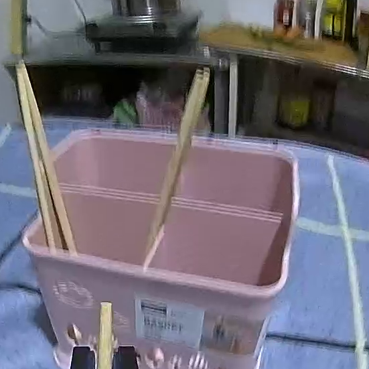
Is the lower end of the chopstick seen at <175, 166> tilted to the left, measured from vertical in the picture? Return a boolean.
True
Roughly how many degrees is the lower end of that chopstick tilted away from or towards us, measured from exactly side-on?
Away from us by 28 deg.
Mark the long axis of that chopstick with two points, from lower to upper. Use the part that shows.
<143, 265> and <205, 67>
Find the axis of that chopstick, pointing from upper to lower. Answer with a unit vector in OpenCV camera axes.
x=-0.28, y=0.83, z=0.48
